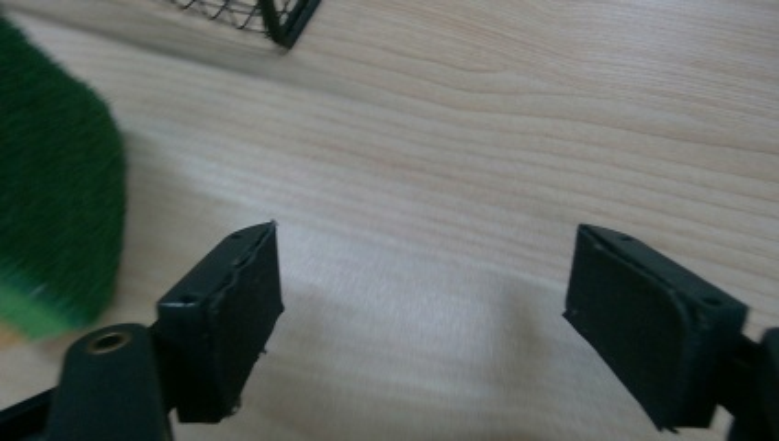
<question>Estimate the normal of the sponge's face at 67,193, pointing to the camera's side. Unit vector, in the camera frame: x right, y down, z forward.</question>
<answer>(0.98, -0.13, 0.13)</answer>
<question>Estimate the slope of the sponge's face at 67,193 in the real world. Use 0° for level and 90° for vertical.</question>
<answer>86°</answer>
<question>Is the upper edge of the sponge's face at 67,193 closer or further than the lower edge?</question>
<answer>further</answer>
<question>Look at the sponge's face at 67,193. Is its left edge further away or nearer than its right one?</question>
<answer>nearer</answer>
